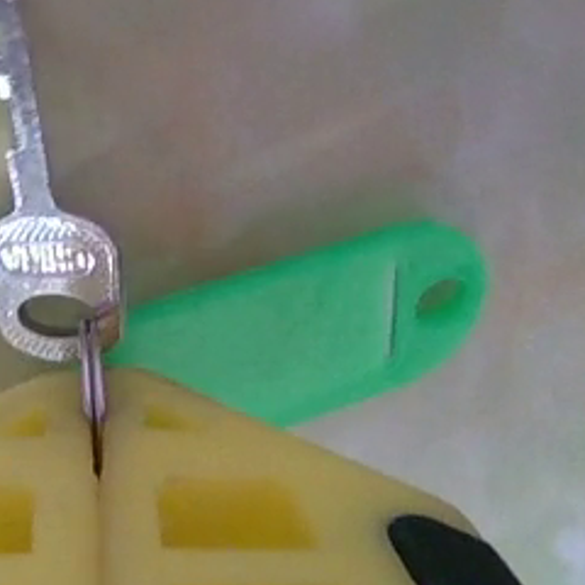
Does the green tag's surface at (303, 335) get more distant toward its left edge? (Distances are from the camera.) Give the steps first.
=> Normal (right, down, forward): x=0.43, y=0.47, z=-0.77
Result: no
